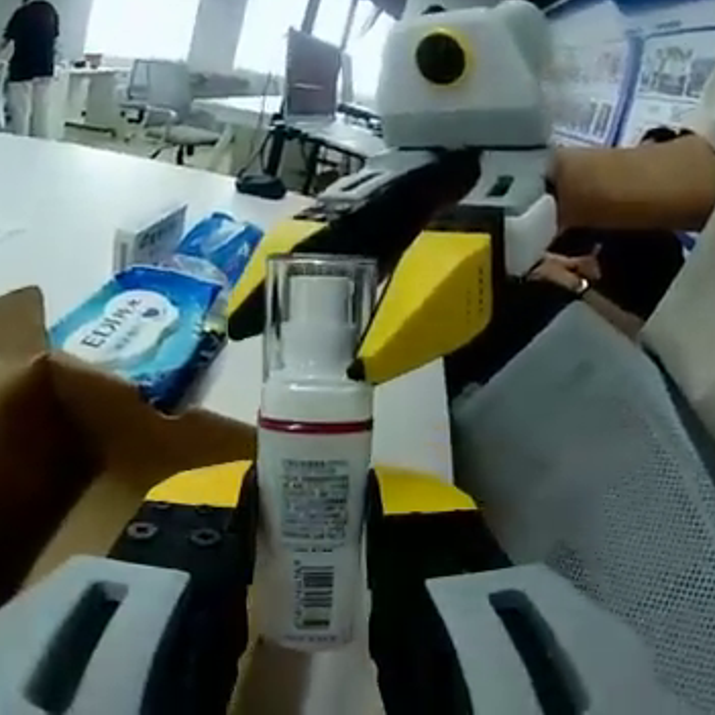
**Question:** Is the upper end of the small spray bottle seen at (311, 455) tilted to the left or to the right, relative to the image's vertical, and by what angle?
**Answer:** to the right by 1°

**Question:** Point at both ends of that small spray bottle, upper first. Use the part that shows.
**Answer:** (313, 256) and (309, 650)

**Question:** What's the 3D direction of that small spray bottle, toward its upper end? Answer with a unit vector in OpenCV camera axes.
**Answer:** [0.00, -1.00, 0.02]

